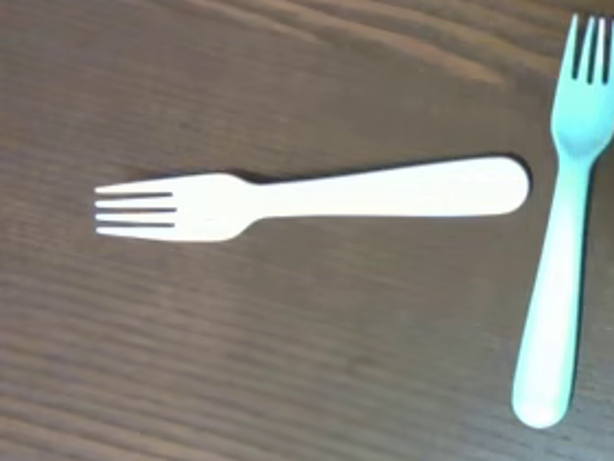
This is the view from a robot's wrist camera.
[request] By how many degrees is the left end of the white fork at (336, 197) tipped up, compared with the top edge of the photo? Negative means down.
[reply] -5
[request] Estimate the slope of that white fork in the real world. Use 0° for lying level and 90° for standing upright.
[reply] 1 degree
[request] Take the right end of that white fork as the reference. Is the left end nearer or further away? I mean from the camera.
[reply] further away
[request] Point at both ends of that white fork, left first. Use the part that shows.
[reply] (94, 217) and (528, 182)
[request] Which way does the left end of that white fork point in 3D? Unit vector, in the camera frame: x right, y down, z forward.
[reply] x=-0.88, y=0.10, z=0.46
